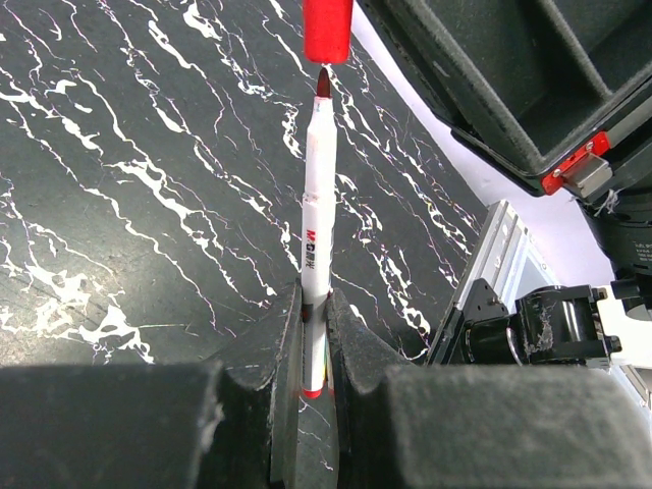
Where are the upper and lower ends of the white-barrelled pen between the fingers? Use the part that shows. [324, 68] and [311, 397]
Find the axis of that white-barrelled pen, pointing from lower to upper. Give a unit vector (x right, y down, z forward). [0.05, -0.83, -0.56]
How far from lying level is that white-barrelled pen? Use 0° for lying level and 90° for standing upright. 45 degrees
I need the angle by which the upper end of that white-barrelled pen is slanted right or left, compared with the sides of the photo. 2 degrees right
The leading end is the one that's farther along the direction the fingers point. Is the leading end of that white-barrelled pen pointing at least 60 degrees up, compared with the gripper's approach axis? yes
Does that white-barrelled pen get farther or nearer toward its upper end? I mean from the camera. nearer
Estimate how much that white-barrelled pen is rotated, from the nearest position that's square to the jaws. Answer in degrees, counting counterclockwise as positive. -2
